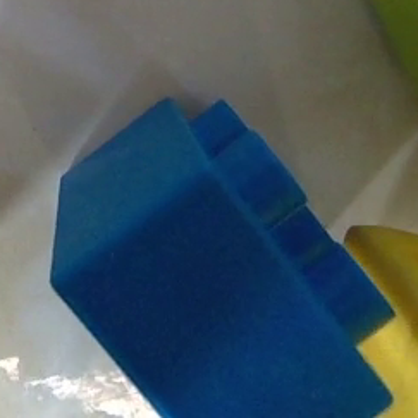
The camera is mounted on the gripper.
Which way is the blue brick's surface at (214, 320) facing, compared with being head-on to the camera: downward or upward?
Downward.

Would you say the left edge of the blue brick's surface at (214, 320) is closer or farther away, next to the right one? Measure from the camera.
Closer.

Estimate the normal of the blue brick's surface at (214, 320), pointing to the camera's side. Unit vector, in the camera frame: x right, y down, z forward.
x=0.15, y=0.31, z=-0.94

